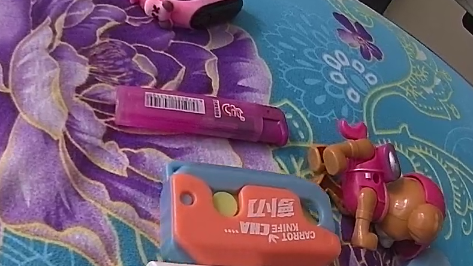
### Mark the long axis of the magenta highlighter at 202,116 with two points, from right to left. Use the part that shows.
289,131 and 115,104

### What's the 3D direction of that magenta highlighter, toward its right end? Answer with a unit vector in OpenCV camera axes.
x=0.93, y=0.14, z=0.35

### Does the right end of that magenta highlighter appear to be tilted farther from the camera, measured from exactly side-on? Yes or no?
yes

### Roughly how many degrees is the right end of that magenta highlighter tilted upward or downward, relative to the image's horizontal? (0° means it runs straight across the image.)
9° downward

